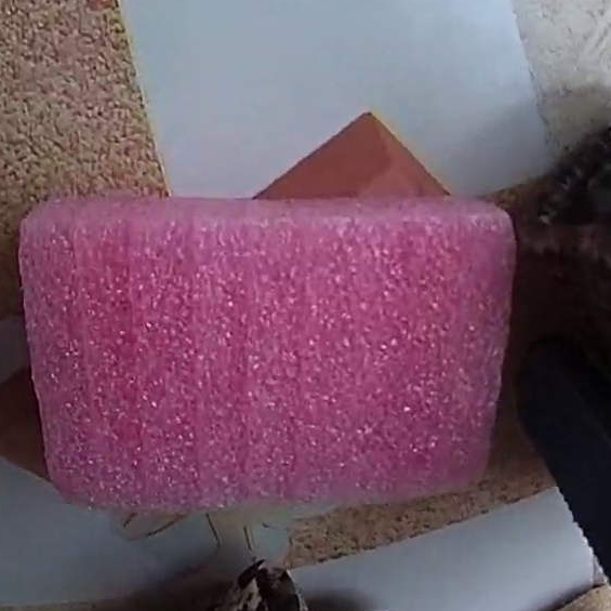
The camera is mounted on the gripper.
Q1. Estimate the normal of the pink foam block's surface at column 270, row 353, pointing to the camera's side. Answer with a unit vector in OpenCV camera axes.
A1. [0.11, 0.25, -0.96]

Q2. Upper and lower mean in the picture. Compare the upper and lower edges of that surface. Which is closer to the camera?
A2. The upper edge

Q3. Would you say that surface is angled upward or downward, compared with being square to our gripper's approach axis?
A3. Upward

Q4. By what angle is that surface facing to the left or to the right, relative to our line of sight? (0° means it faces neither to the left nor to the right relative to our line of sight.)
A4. 4 deg to the right

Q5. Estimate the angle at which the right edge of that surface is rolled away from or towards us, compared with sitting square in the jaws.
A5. 0 deg

